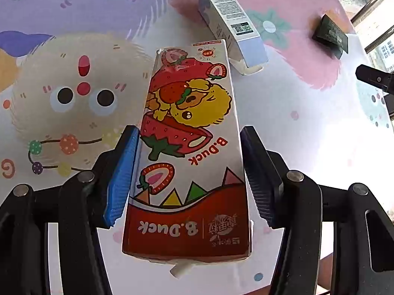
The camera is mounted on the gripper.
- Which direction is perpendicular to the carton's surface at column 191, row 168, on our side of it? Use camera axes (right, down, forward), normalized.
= (-0.08, -0.49, -0.87)
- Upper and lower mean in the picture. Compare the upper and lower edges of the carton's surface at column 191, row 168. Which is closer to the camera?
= The lower edge
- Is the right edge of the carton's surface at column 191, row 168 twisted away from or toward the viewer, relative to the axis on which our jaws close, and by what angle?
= Toward the viewer by 7 degrees
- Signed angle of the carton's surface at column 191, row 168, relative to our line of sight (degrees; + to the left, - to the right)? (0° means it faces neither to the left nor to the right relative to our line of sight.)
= 6
